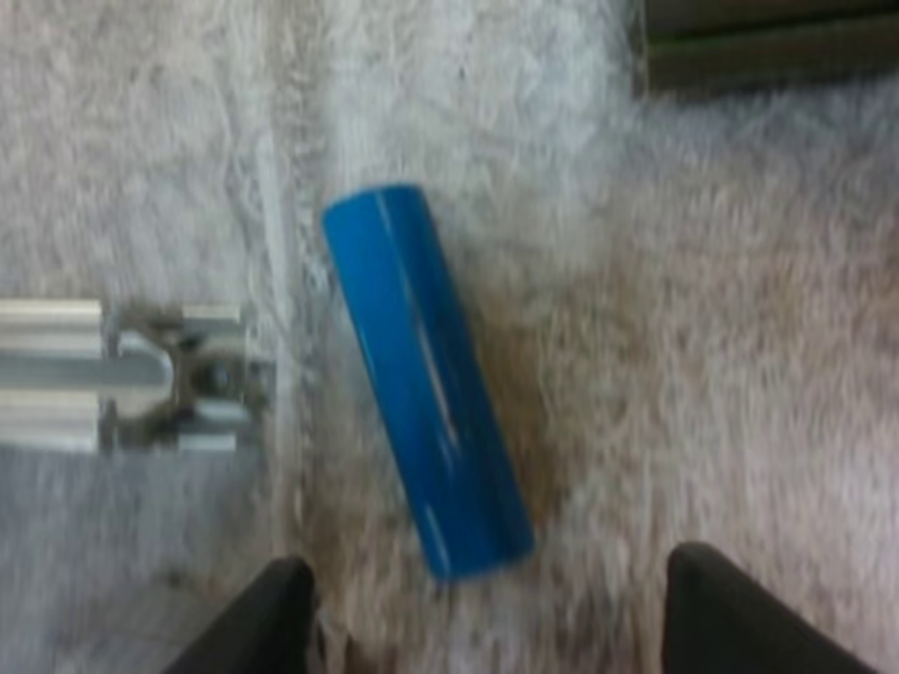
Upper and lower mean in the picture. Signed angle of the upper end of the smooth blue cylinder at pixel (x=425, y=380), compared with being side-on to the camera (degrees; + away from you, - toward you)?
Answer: 4
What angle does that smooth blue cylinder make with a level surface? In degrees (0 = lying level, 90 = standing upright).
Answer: 2°
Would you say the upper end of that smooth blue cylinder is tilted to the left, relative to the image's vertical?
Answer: yes
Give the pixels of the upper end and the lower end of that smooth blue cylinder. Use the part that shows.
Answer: (x=363, y=192) and (x=488, y=571)
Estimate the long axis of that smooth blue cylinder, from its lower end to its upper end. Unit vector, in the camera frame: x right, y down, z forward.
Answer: [-0.31, -0.94, 0.11]
